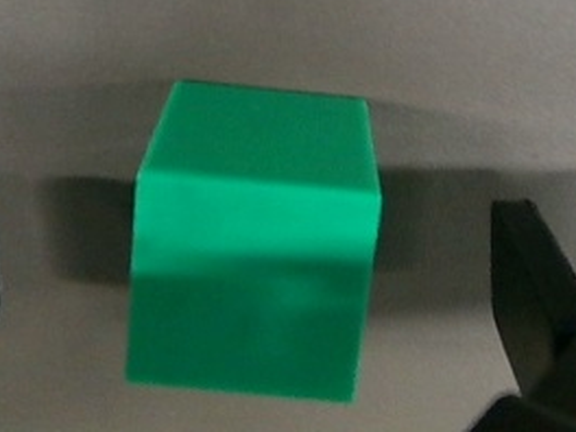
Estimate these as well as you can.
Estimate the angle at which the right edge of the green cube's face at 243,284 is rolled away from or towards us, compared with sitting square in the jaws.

1 degree towards us

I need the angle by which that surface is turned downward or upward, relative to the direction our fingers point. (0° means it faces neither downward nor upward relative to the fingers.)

3 degrees downward

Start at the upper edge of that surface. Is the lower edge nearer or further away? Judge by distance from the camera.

further away

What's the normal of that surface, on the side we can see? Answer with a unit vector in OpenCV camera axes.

(-0.03, 0.49, -0.87)

